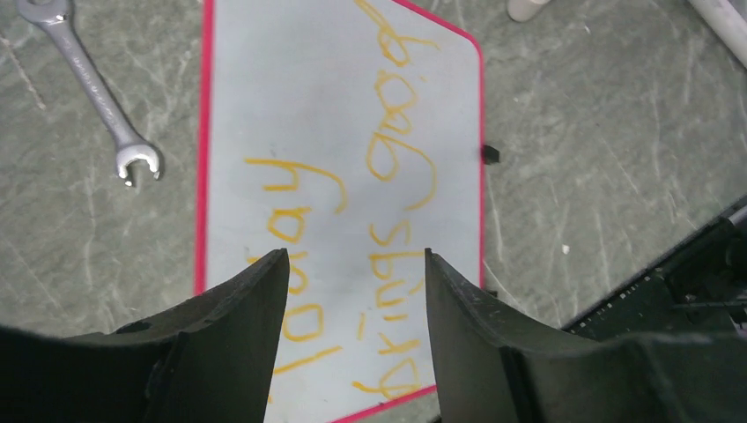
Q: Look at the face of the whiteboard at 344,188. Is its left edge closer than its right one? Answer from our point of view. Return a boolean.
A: True
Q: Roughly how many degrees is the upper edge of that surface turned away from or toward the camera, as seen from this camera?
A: Away by 5 degrees
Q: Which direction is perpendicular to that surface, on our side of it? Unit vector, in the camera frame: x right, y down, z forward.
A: [0.63, -0.02, -0.78]
